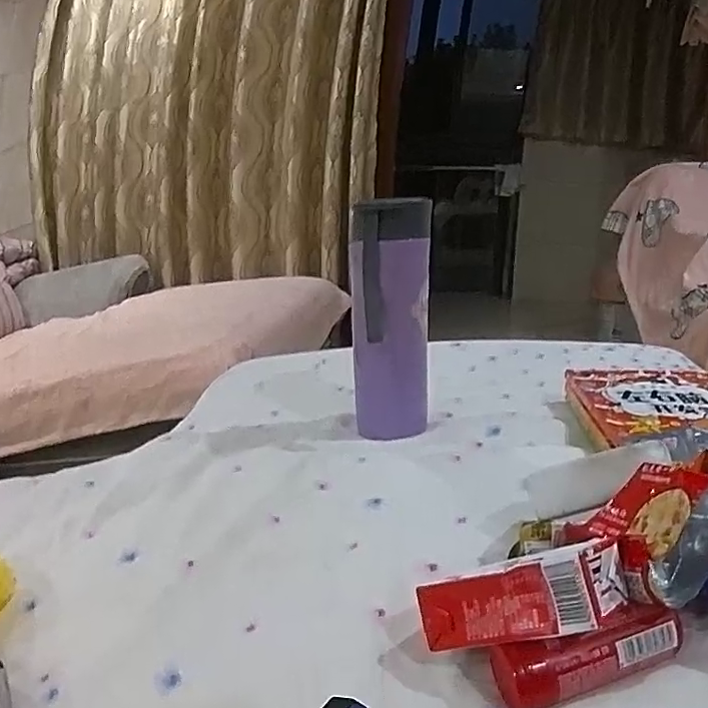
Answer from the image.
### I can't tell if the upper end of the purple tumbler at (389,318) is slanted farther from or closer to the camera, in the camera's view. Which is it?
Closer

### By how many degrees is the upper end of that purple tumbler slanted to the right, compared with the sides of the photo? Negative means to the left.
-1

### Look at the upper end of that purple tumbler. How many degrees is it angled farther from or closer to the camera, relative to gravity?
1 deg closer

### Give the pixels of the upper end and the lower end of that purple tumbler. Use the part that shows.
(390,199) and (394,439)

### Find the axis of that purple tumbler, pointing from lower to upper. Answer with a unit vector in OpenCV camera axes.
(-0.08, -0.96, -0.28)

